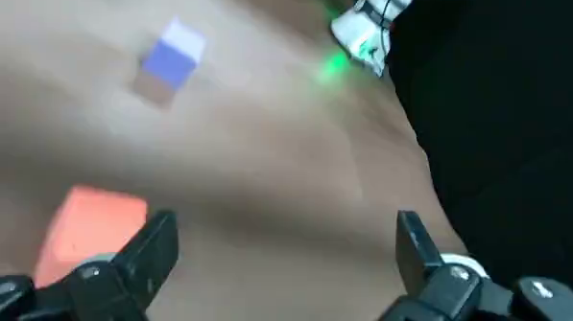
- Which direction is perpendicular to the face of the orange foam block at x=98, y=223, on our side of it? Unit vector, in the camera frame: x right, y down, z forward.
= x=0.61, y=-0.50, z=-0.62
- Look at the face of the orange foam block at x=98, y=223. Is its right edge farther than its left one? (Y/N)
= Y
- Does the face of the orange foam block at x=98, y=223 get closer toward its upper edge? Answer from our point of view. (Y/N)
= N
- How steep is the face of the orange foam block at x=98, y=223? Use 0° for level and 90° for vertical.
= 1°
